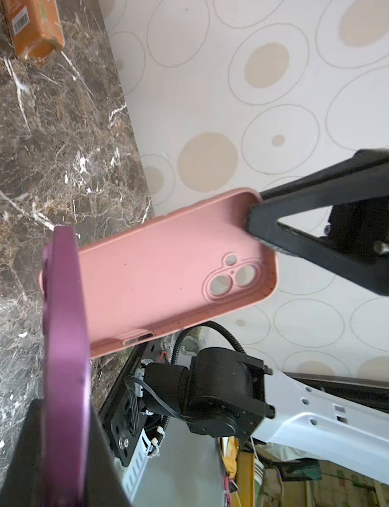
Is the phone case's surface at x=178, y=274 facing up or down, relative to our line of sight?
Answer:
down
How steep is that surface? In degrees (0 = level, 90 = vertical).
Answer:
58 degrees
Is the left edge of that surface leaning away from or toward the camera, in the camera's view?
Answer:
toward
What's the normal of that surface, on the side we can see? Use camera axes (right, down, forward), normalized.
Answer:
x=0.38, y=0.37, z=-0.85
